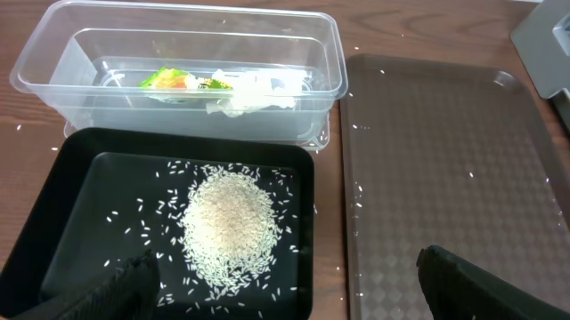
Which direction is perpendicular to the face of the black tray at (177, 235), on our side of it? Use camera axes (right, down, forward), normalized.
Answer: (0.08, -0.45, -0.89)
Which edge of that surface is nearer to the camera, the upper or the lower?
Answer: The lower edge.
